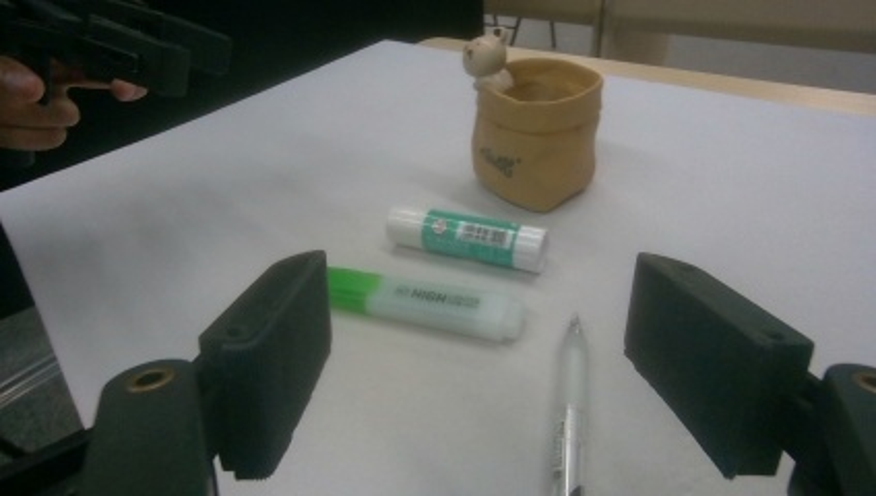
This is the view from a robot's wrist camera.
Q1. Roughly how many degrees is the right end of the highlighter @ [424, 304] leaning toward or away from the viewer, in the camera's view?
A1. 22° toward

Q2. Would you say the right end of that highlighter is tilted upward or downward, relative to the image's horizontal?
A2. down

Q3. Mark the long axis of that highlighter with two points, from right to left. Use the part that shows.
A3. [522, 324] and [325, 283]

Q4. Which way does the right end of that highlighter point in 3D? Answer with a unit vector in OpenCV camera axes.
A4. x=0.93, y=0.15, z=-0.35

